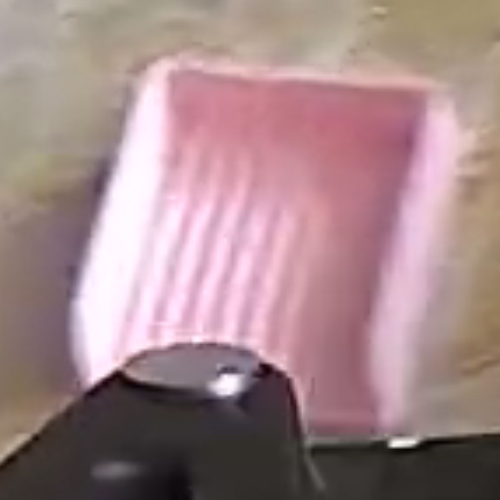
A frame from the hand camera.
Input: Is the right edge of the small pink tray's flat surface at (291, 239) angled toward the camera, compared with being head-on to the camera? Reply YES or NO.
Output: YES
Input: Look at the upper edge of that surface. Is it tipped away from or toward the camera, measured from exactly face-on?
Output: away
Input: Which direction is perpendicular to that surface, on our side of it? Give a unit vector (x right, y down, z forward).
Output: (-0.40, -0.40, -0.82)
